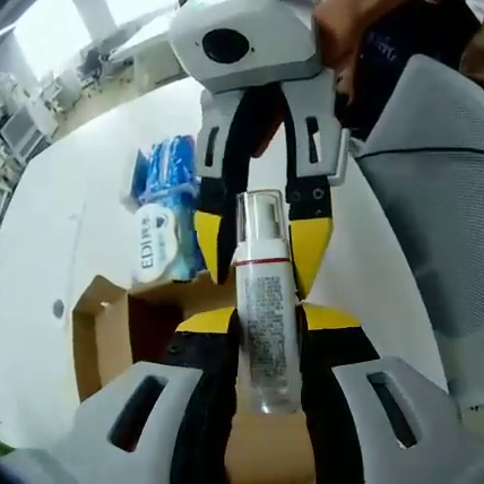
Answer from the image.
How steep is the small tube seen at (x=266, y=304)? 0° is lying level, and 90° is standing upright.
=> 5 degrees
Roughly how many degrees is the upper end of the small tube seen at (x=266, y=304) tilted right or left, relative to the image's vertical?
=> left by 3 degrees
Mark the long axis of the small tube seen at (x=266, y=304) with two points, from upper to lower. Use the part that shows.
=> (x=261, y=190) and (x=271, y=414)
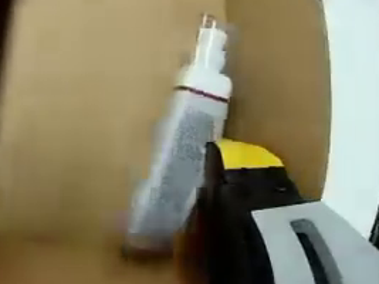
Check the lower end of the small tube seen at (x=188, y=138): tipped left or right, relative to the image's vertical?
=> left
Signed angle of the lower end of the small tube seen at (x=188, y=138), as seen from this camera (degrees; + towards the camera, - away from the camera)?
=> 5
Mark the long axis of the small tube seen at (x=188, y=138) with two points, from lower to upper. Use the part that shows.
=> (x=141, y=252) and (x=218, y=18)
